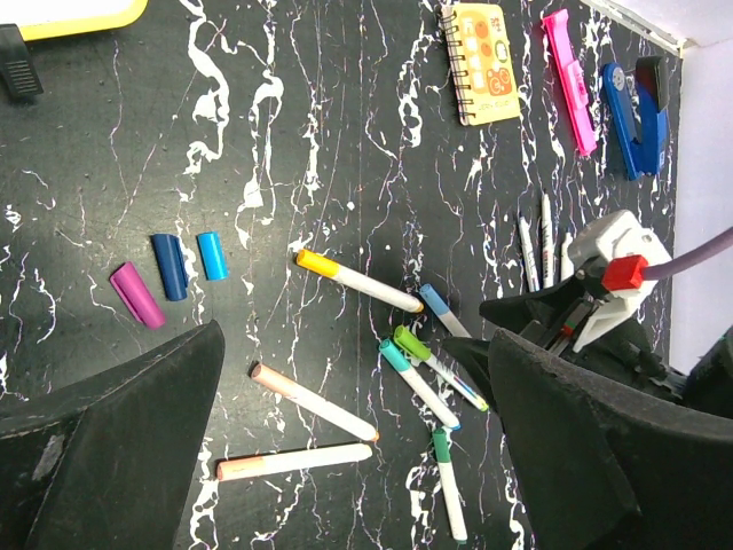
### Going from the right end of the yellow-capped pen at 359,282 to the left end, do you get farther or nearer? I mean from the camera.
nearer

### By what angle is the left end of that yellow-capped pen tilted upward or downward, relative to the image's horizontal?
up by 23 deg

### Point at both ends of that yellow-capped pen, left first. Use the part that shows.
295,254 and 423,309

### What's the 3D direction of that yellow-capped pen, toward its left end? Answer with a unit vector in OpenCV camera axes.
x=-0.76, y=-0.34, z=-0.56

